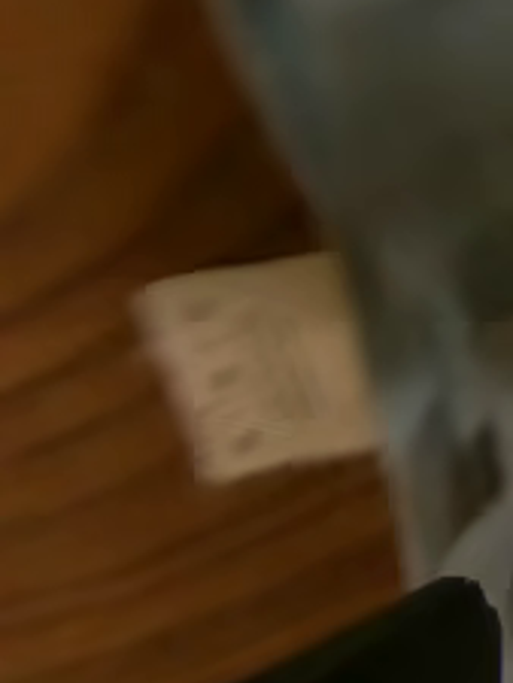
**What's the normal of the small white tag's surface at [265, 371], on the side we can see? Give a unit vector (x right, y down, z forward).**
(-0.46, 0.33, -0.83)

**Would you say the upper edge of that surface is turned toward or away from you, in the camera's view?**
Toward

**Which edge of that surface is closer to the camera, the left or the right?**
Right

